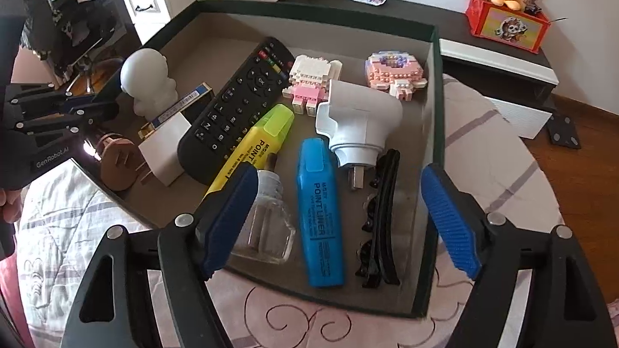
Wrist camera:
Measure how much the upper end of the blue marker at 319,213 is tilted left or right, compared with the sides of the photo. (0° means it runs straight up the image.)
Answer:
4° left.
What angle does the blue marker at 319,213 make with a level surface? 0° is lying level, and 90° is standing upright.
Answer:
2°.
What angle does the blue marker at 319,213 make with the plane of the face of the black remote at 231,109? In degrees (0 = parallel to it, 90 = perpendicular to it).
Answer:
15°.
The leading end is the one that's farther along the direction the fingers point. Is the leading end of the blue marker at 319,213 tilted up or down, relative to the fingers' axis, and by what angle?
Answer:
35° up.
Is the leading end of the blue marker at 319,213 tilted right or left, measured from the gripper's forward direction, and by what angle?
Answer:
7° left.
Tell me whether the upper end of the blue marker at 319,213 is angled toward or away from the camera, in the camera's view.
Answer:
Away.
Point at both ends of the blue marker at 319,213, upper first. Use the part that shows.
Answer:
314,137 and 326,287
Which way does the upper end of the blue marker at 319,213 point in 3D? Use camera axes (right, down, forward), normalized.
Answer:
x=-0.04, y=-0.91, z=0.42
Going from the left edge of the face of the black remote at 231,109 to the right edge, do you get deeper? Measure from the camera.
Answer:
Yes.
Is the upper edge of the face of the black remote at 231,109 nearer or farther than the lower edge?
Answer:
Farther.
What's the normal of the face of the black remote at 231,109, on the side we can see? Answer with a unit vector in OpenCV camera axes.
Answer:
x=0.59, y=-0.11, z=-0.80
